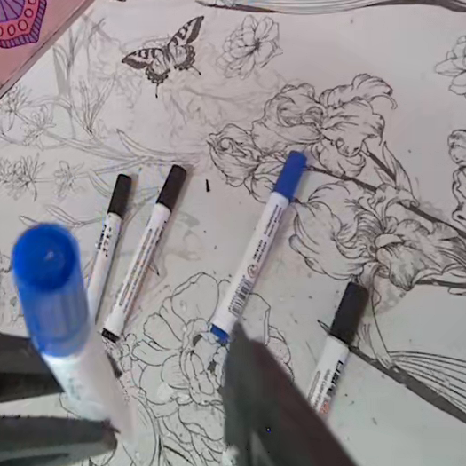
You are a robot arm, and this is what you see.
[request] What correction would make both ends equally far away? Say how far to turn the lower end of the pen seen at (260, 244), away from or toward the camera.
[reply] Turn it away from the camera by 11°
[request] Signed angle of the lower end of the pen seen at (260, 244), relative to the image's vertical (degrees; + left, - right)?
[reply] 24
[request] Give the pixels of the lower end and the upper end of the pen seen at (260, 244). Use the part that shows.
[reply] (217, 339) and (300, 152)
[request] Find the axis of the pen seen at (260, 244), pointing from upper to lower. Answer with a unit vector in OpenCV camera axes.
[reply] [-0.46, 0.87, -0.18]
